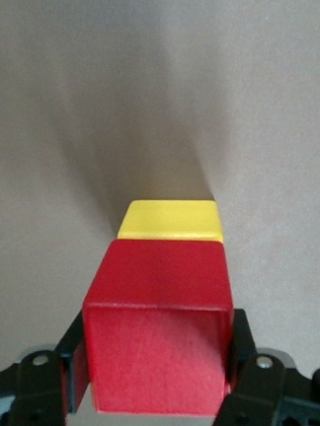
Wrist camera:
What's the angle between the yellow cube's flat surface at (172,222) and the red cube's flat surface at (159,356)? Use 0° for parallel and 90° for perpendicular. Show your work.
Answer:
Normal (right, down, forward): [0.01, -0.94, -0.34]
Other normal: [-0.08, 0.30, -0.95]
Result: 88 deg
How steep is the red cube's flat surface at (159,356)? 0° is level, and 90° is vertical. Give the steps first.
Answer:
Normal (right, down, forward): [-0.08, 0.30, -0.95]
Up: [-0.08, 0.34, -0.94]
Result: 2 deg
